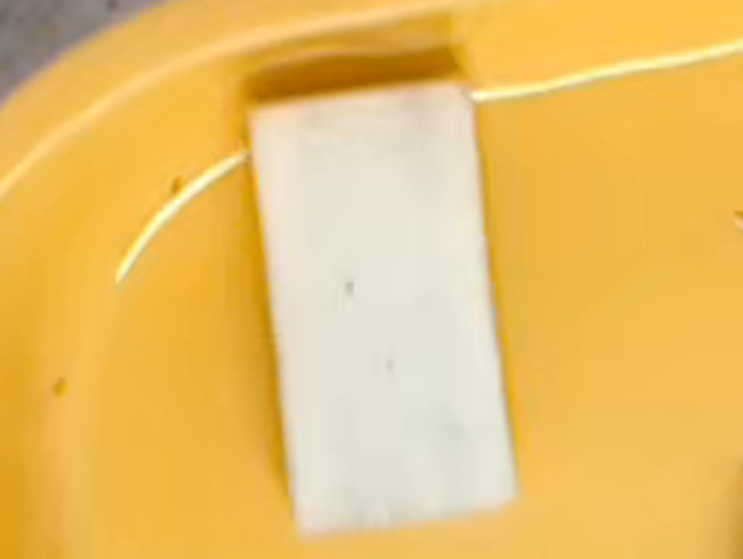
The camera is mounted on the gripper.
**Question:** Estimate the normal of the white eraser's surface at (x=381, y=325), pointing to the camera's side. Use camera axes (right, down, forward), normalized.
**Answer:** x=0.05, y=0.23, z=-0.97

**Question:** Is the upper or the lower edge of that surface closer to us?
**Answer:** upper

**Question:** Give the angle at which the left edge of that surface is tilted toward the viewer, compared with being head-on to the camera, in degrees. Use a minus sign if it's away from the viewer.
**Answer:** 3

